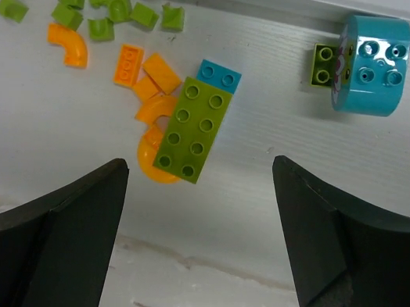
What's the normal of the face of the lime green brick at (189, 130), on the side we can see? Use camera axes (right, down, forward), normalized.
[-0.07, 0.17, -0.98]

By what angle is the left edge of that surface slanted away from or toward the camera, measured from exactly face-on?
away by 7 degrees

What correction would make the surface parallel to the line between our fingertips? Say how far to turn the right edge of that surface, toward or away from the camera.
turn it away from the camera by 2 degrees

